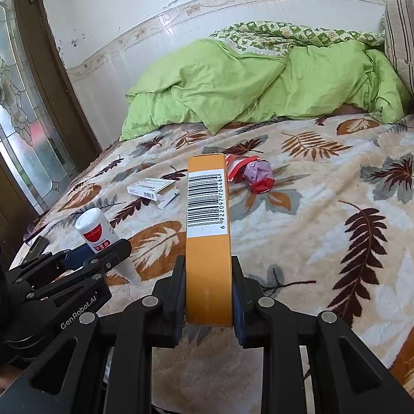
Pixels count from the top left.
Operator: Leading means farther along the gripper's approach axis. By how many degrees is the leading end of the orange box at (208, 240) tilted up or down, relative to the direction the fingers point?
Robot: 48° up.
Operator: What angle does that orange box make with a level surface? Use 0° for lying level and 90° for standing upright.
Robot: 25°.
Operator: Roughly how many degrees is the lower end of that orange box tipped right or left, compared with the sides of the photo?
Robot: 0°.
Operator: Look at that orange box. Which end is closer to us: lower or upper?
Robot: Lower.
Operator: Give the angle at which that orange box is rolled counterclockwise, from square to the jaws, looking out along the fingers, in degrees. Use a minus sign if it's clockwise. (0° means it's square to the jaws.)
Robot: 0
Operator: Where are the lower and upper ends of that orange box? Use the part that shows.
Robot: (209, 326) and (207, 154)
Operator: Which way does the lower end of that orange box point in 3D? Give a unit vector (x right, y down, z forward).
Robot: [0.00, 0.89, -0.45]
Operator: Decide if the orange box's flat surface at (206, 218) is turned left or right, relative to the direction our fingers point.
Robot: Left.
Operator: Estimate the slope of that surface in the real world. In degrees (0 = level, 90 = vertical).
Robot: 26°.
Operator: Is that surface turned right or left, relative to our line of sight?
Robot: Left.
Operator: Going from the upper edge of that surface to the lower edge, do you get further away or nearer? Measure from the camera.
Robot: Nearer.
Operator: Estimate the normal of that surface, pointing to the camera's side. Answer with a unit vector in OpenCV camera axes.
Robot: [-0.15, -0.46, -0.88]
